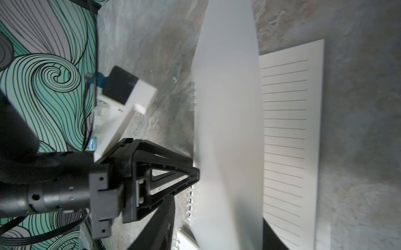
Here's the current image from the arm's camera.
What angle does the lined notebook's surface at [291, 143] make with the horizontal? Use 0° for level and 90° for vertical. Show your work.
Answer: Normal (right, down, forward): [-0.61, -0.01, -0.79]
Up: [-0.63, -0.02, -0.78]
Result: 1 degree
